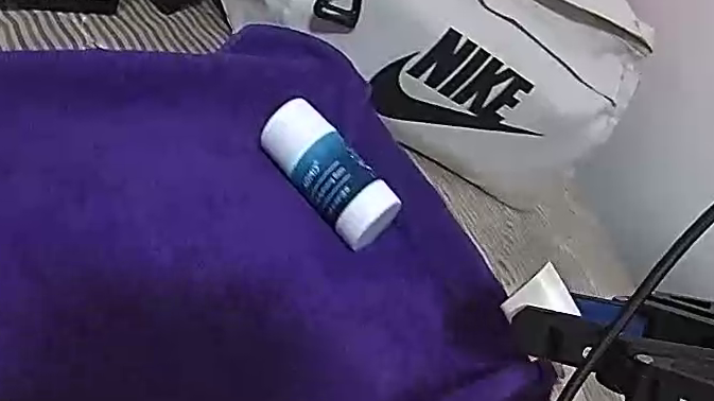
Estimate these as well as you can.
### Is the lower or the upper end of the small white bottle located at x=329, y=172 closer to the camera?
The lower end.

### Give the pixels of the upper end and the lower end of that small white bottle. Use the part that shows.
x=274, y=113 and x=381, y=233

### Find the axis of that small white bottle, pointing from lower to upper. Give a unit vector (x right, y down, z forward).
(-0.66, -0.71, 0.23)

